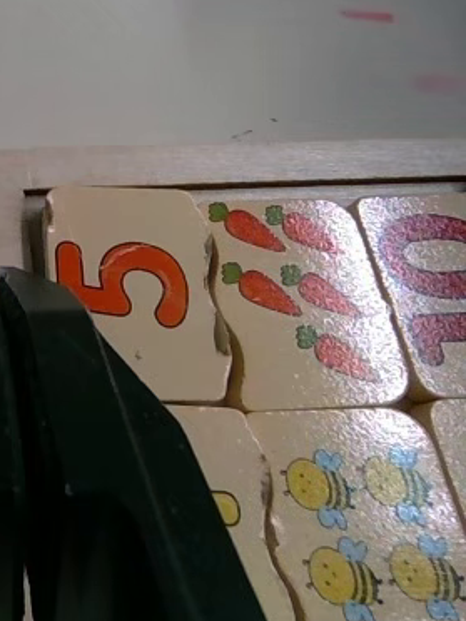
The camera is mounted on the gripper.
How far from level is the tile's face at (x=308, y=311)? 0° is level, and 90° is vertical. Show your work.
Normal (right, down, forward): x=0.39, y=-0.31, z=-0.87
Up: x=0.39, y=-0.33, z=-0.86
Result: 1°.
